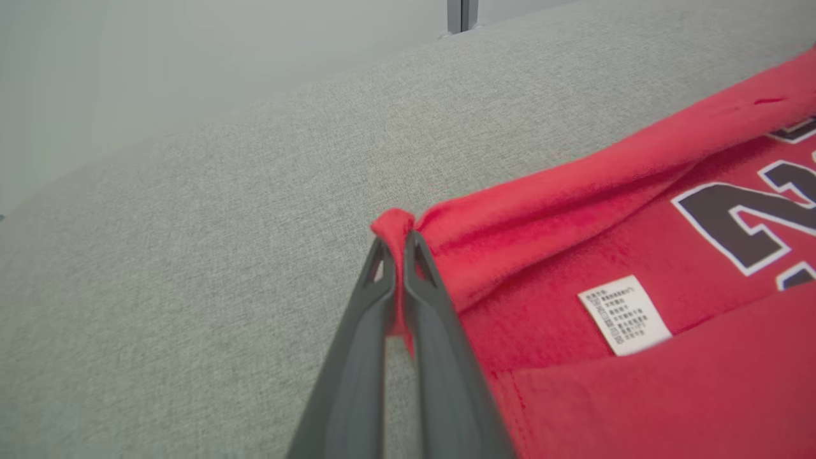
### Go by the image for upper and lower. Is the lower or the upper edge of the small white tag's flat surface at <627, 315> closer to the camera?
The lower edge.

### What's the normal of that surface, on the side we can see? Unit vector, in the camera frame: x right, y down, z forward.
[-0.10, -0.56, -0.82]

